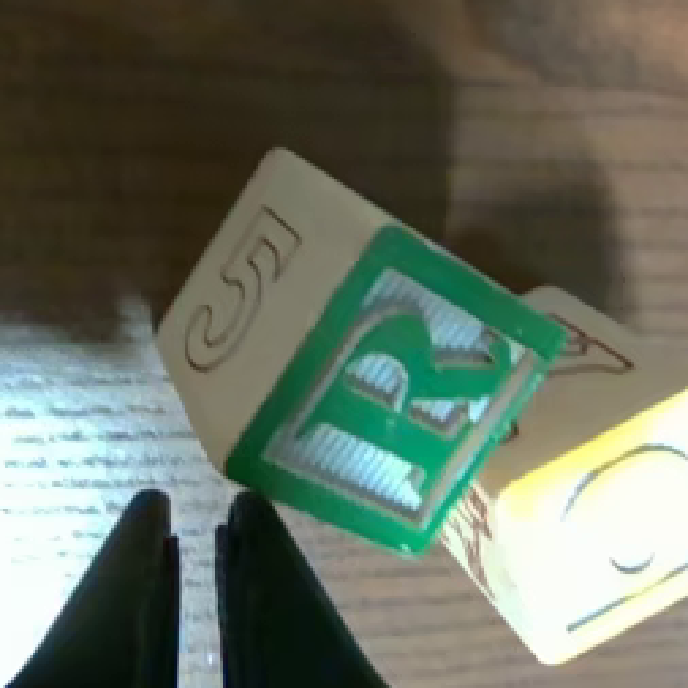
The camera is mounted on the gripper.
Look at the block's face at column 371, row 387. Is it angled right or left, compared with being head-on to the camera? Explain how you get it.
Normal (right, down, forward): (0.33, 0.33, -0.89)
Result: Right.
